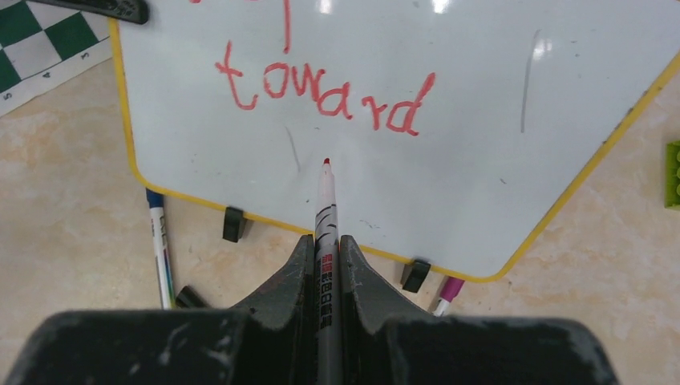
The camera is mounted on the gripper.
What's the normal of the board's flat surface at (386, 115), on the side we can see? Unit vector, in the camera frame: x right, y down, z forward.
x=-0.14, y=0.56, z=-0.81
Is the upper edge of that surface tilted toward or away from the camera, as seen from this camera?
Toward.
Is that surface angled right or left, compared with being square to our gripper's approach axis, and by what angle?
Left by 9°.
